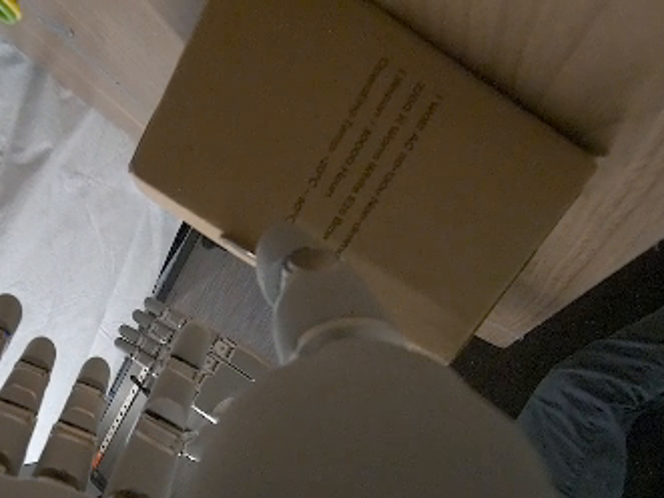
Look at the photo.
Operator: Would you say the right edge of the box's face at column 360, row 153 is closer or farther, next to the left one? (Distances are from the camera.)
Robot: farther
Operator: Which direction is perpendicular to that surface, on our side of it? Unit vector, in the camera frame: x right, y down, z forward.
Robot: (0.32, 0.03, -0.95)
